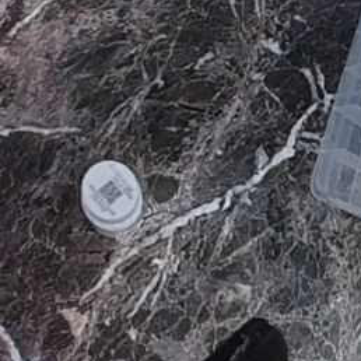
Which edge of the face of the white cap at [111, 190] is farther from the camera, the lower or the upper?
The upper edge
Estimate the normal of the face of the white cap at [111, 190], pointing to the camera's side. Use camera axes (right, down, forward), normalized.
(0.11, -0.21, -0.97)
